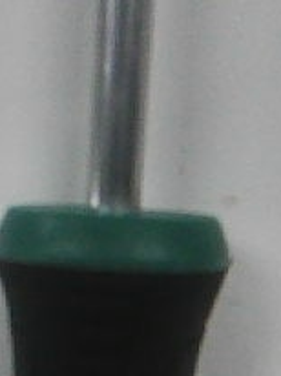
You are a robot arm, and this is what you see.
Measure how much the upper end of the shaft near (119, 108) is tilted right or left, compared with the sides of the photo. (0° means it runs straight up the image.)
Right by 2 deg
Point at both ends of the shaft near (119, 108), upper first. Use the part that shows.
(123, 0) and (115, 209)
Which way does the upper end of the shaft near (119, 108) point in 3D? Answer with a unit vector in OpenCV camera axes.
(0.04, -1.00, -0.02)
